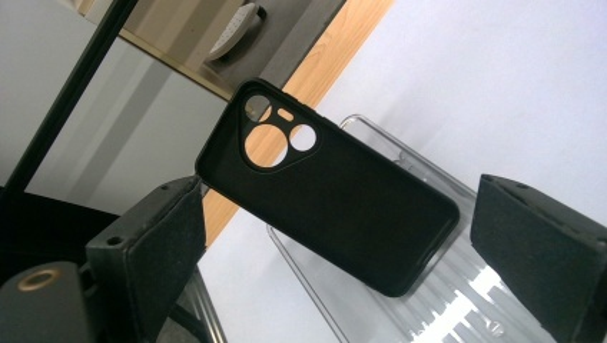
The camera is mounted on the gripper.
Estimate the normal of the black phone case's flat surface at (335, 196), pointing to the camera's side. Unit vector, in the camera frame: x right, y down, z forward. x=-0.07, y=0.11, z=-0.99
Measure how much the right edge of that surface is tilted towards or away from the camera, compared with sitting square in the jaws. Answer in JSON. {"direction": "towards", "degrees": 4}
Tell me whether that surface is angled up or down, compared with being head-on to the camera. down
